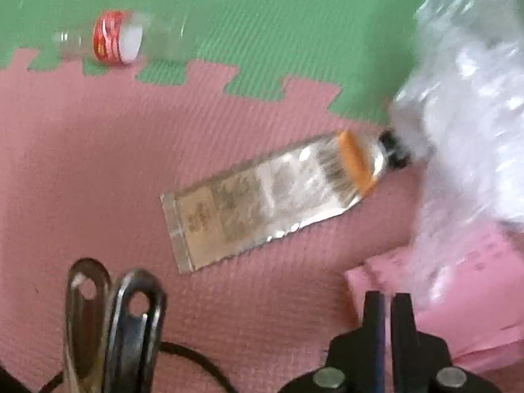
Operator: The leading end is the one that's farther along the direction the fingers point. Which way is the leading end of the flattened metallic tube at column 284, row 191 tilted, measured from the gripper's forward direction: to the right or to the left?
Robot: Right.
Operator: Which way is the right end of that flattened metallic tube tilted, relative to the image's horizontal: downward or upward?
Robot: Up.
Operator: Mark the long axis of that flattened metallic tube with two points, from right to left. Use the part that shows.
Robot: column 404, row 141 and column 168, row 245
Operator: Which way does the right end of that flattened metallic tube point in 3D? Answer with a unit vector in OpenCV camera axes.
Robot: (0.92, -0.40, 0.04)
